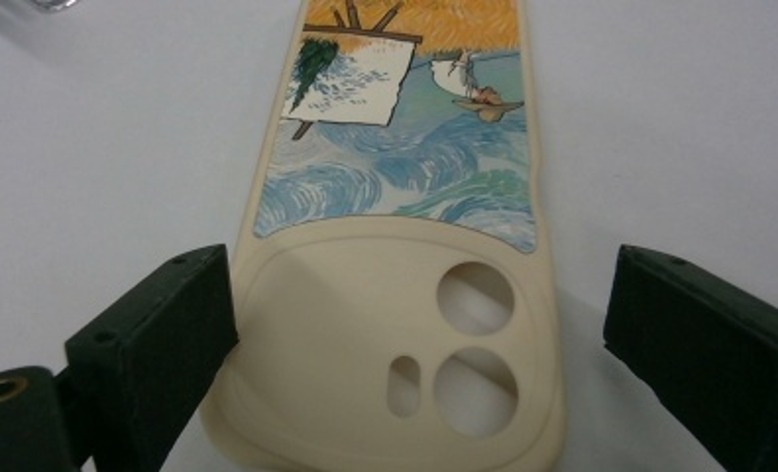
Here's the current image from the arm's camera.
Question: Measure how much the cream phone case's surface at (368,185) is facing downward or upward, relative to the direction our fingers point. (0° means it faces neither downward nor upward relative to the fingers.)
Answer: upward by 43°

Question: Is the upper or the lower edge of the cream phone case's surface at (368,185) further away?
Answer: the upper edge

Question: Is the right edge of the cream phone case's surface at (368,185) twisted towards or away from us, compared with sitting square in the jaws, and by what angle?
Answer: towards us by 3°

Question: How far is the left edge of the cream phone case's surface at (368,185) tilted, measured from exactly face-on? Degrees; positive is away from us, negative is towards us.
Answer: 5

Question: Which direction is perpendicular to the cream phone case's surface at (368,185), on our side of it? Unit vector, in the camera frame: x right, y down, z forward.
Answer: [-0.03, -0.42, -0.91]

